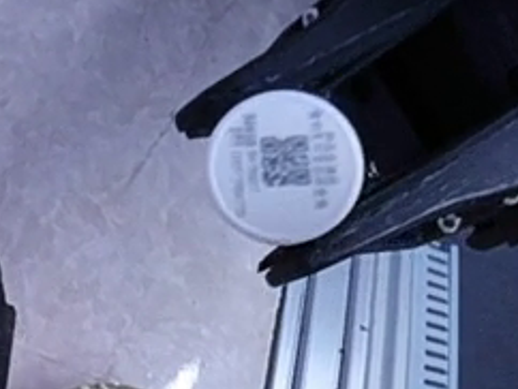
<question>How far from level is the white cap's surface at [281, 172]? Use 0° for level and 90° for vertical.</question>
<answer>47°.</answer>
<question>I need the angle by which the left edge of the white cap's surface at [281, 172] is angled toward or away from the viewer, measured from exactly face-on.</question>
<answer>4° away.</answer>
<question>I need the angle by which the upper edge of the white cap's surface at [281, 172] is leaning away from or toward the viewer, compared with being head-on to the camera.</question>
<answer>3° toward.</answer>
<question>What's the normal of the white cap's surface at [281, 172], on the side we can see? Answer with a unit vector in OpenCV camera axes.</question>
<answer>(-0.10, 0.09, -0.99)</answer>
